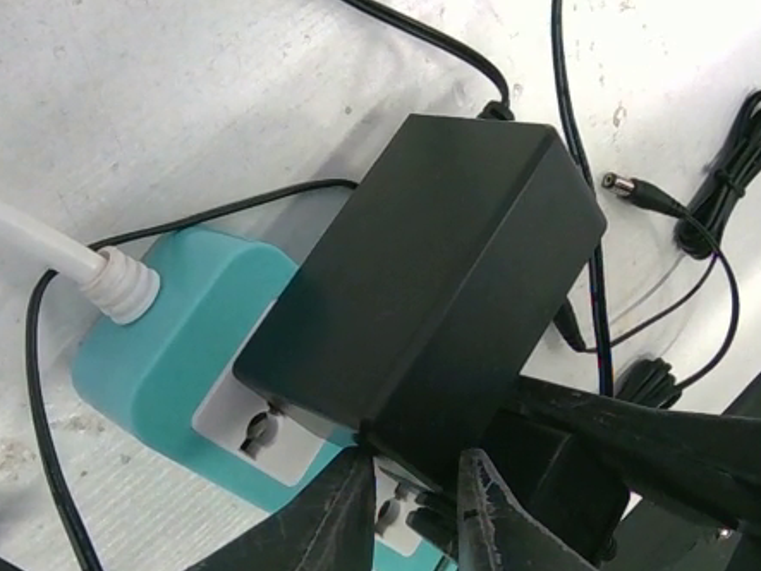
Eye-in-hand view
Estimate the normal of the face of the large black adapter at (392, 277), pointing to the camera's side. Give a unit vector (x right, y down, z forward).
(-0.44, -0.53, -0.72)
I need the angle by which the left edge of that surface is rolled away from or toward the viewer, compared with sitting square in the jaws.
22 deg away
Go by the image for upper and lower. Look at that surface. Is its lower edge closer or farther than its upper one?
closer
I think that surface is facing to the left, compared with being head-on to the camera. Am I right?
yes
